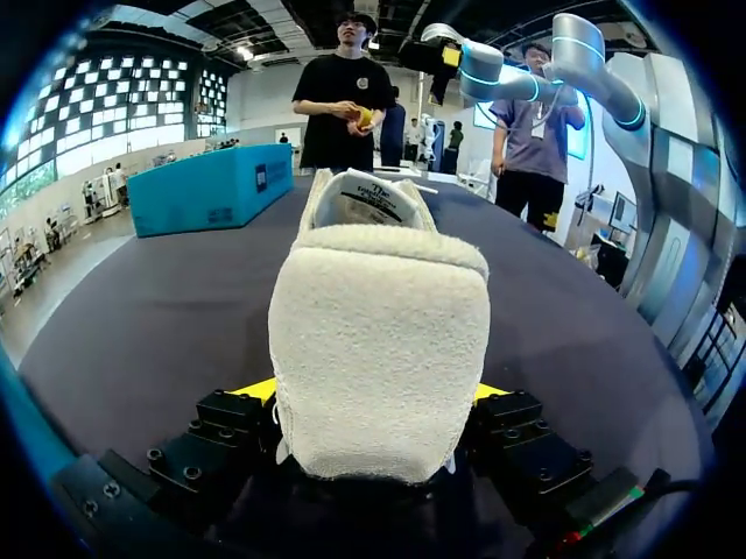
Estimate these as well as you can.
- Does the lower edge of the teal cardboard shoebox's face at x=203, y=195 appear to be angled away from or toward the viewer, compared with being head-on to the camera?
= away from the viewer
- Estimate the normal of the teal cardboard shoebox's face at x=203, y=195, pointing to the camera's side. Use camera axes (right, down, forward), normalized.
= (0.06, 0.54, -0.84)
